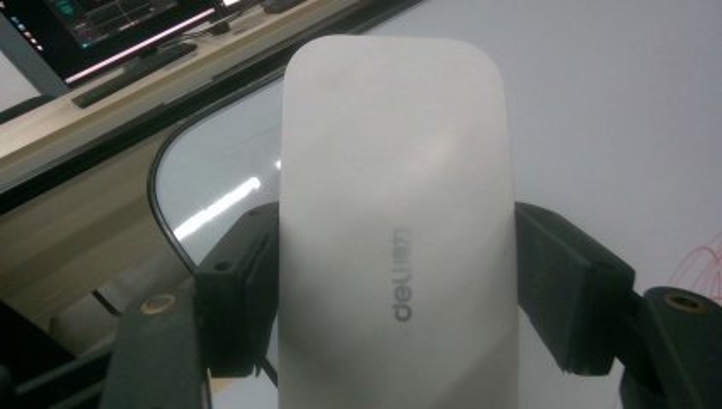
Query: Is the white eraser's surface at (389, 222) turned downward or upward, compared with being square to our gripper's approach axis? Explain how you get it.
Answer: Normal (right, down, forward): (0.02, -0.17, -0.98)
Fingers: (0.00, -0.30, 0.95)
Result: upward
